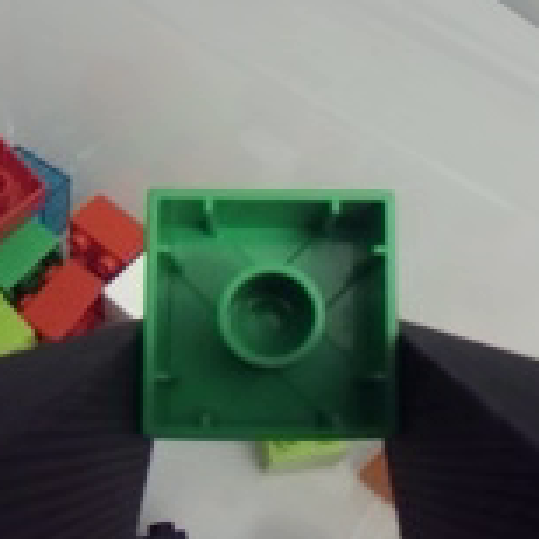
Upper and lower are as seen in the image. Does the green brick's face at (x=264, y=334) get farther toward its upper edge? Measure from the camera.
Yes
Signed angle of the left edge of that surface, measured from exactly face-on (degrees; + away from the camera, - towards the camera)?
0
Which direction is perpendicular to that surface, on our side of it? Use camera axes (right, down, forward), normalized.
x=0.01, y=-0.33, z=-0.94
